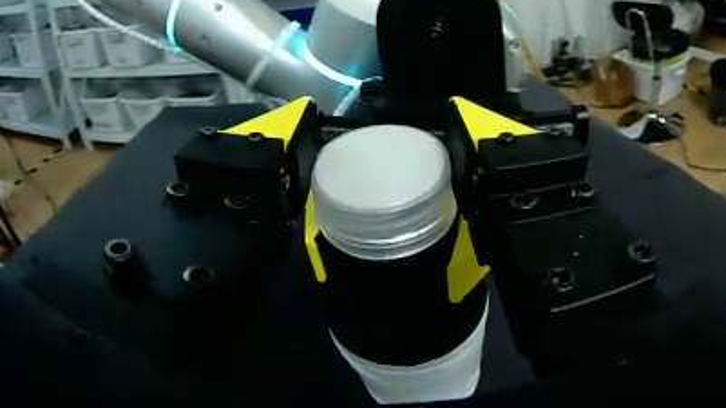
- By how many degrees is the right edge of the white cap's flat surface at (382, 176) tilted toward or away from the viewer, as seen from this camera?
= 7° toward the viewer
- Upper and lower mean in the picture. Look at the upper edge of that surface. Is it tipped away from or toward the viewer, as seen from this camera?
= away from the viewer
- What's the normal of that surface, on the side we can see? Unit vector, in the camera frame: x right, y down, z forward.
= [-0.13, -0.52, -0.85]
